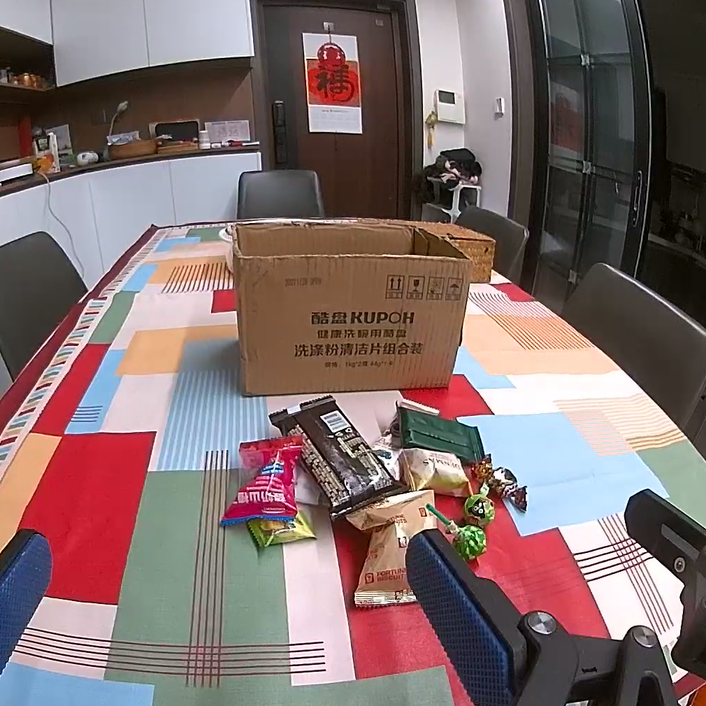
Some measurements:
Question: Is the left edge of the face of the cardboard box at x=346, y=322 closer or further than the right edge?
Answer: Closer.

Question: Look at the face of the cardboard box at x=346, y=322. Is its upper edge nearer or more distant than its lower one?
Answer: Nearer.

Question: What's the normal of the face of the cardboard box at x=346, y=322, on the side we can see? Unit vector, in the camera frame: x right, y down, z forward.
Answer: (0.22, 0.50, -0.84)

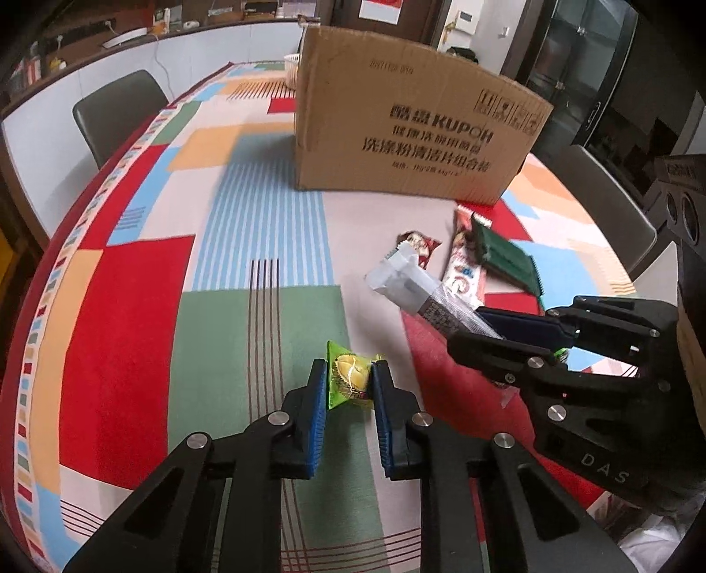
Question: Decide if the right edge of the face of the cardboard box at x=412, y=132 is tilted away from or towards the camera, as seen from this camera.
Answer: Away from the camera.

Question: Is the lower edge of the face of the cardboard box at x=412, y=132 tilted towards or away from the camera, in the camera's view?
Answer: Away from the camera.

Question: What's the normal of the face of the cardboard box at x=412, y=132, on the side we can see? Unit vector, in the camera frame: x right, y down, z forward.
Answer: (0.16, 0.84, -0.52)

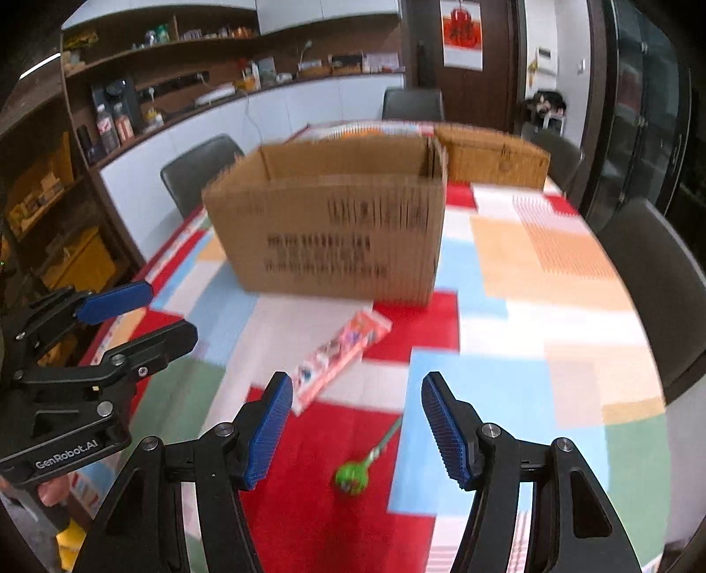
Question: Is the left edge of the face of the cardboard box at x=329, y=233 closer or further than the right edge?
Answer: Further.

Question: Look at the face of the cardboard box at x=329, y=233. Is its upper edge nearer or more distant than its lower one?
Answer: Nearer.

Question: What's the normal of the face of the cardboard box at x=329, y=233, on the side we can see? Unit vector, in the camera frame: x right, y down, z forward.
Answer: (-0.19, 0.74, -0.65)

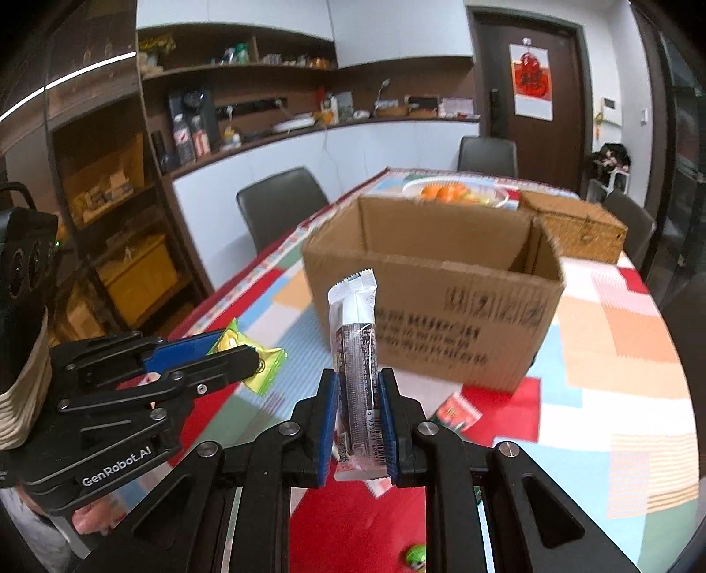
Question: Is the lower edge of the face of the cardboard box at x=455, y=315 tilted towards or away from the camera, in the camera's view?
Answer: Away from the camera.

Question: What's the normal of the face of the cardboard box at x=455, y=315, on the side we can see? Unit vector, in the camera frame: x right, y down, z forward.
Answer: (-0.42, 0.60, -0.68)

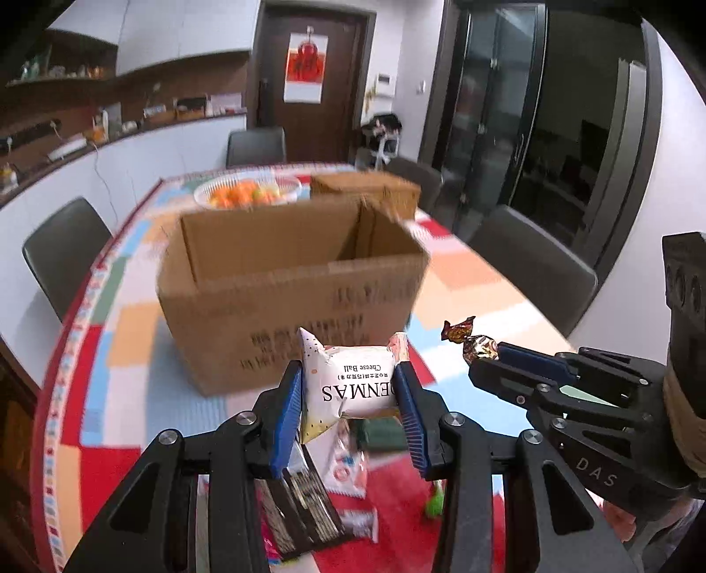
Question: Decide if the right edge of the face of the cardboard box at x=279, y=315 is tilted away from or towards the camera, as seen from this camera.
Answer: Away from the camera.

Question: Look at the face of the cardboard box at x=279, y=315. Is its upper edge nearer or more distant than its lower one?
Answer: Nearer.

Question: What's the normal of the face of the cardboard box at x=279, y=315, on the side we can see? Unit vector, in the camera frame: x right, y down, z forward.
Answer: (0.37, 0.62, -0.69)

